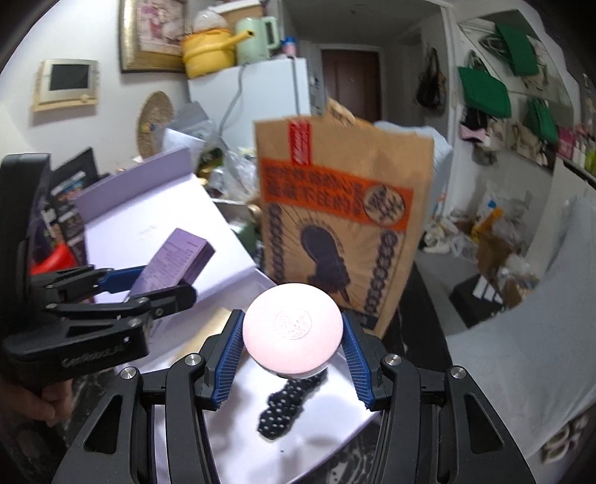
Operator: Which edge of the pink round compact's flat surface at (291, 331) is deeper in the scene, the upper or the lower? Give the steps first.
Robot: Normal (right, down, forward): x=-0.08, y=-0.66, z=-0.75
Result: upper
